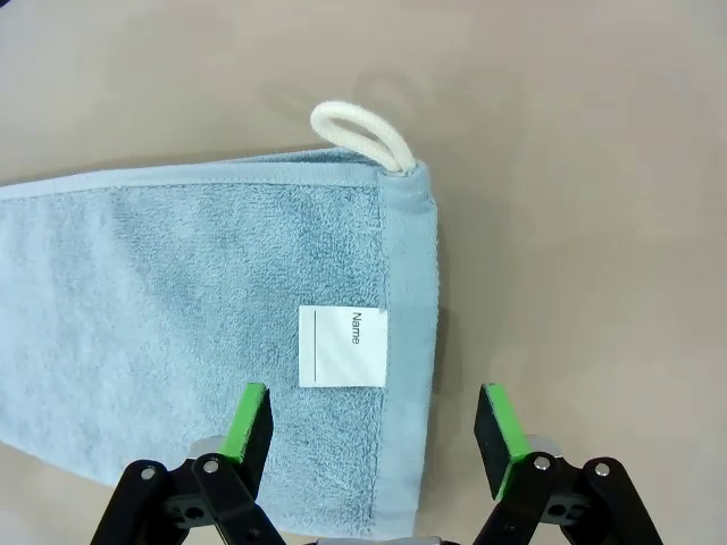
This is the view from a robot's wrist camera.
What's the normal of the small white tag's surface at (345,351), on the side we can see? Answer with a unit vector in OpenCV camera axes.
[-0.16, 0.16, -0.97]

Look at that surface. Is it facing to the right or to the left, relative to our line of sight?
left

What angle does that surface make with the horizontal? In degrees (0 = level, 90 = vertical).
3 degrees

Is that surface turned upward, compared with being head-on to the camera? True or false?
false

